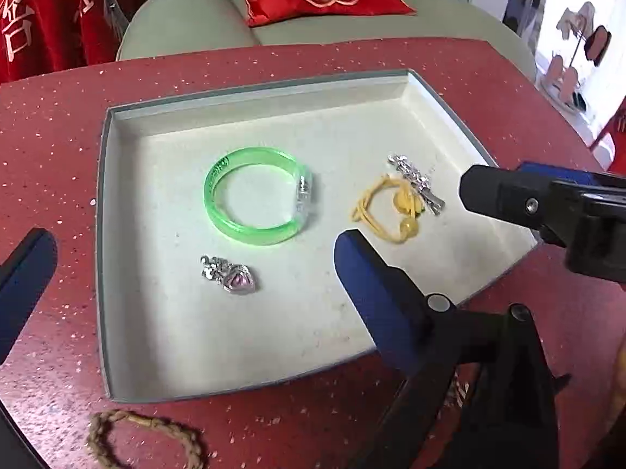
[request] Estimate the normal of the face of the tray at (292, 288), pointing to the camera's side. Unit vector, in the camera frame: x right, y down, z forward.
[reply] x=0.20, y=-0.49, z=-0.85
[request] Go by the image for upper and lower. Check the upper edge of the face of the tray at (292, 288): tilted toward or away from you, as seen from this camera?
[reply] Away from me
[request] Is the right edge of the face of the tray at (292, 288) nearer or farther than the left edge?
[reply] Farther
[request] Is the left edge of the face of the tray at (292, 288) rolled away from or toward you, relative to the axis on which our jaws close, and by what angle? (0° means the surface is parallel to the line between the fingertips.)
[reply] Away from me by 5°
